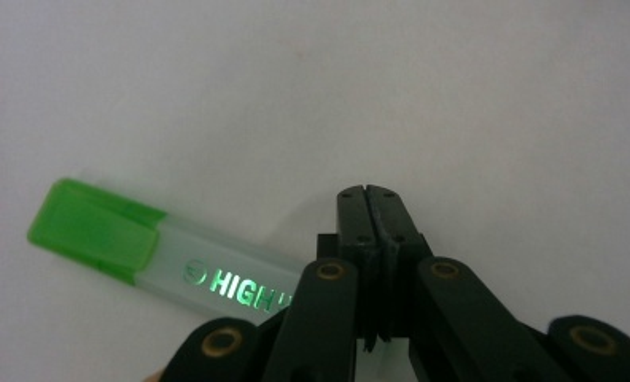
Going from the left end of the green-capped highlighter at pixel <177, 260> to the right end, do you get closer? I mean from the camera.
yes
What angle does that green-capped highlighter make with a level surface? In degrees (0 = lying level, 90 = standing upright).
4 degrees
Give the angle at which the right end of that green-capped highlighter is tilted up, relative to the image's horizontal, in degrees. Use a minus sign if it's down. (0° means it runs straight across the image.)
-21
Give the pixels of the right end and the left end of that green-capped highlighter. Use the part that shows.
<289, 304> and <39, 206>
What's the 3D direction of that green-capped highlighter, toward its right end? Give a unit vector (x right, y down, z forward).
x=0.93, y=0.34, z=-0.11
